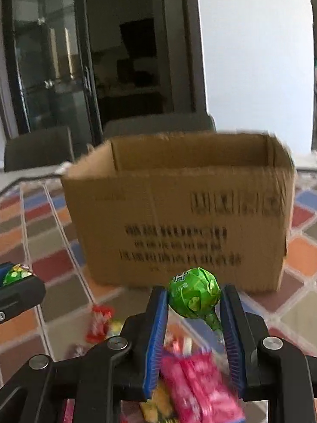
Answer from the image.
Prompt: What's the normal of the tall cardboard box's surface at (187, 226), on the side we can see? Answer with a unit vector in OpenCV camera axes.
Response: x=-0.24, y=0.51, z=-0.82

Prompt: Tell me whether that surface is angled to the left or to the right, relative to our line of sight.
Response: Left

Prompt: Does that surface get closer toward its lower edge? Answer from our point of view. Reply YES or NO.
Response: NO

